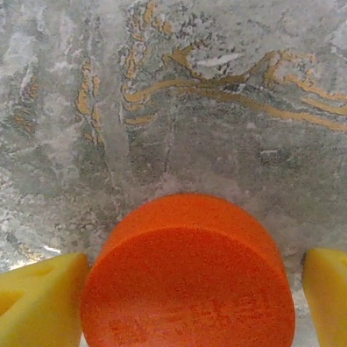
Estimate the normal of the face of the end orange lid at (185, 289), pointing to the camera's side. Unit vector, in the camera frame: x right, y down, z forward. [-0.11, 0.32, -0.94]
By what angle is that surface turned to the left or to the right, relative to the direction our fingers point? Left by 3°.
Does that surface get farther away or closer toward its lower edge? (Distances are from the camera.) Farther away.
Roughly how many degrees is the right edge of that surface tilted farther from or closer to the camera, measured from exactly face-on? Closer by 5°.
